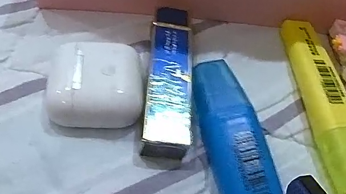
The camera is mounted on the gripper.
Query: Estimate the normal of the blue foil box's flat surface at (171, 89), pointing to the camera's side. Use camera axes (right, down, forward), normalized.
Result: x=0.16, y=-0.52, z=-0.84
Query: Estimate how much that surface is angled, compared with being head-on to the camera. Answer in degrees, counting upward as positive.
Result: 33
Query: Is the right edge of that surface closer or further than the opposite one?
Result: Further
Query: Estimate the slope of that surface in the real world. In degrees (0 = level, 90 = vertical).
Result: 2°
